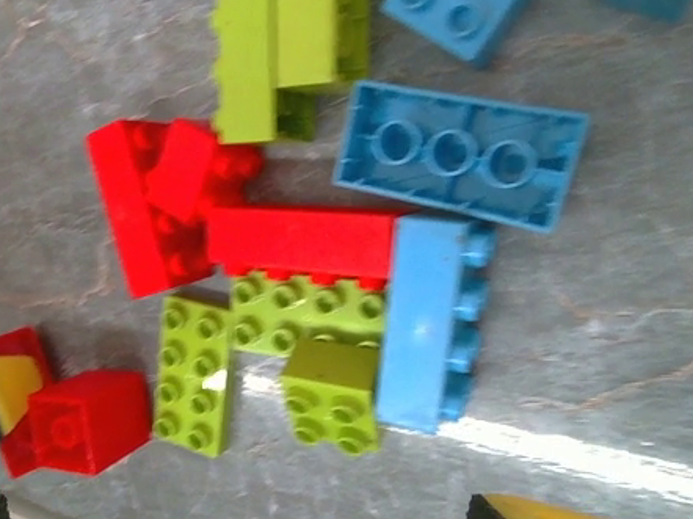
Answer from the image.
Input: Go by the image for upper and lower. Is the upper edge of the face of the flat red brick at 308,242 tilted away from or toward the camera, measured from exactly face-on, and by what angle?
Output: Toward the camera by 9°.
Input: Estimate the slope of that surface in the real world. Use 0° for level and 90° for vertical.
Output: 2°.
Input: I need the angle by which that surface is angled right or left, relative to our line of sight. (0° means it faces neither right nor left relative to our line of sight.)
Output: Left by 23°.
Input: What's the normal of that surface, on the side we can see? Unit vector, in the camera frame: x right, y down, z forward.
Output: [-0.33, 0.16, -0.93]
